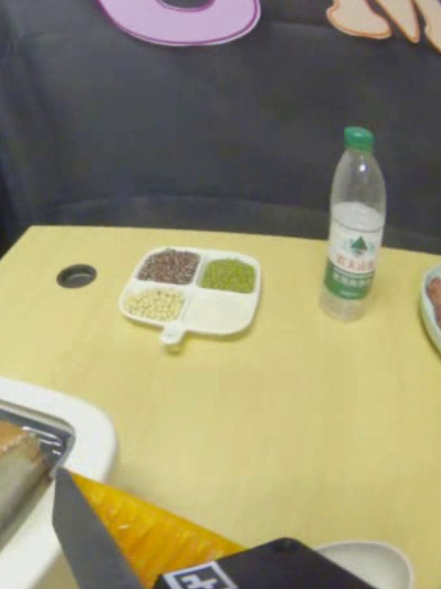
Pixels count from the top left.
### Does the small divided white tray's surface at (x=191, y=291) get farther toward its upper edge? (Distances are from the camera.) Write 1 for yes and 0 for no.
1

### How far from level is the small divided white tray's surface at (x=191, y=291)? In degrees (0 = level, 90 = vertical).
2°

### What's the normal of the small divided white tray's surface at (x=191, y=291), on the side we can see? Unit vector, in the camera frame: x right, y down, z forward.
(0.03, -0.76, -0.64)

